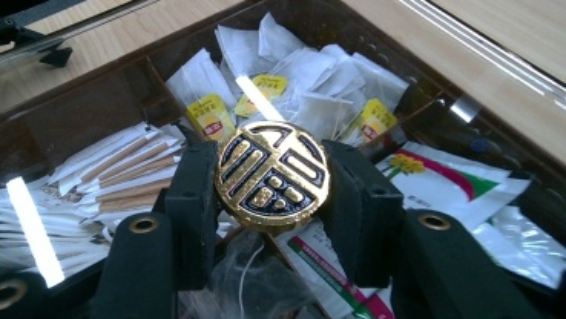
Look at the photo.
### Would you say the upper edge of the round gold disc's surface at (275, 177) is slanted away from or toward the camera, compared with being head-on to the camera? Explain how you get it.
Normal (right, down, forward): [0.03, -0.49, -0.87]
Result: Away

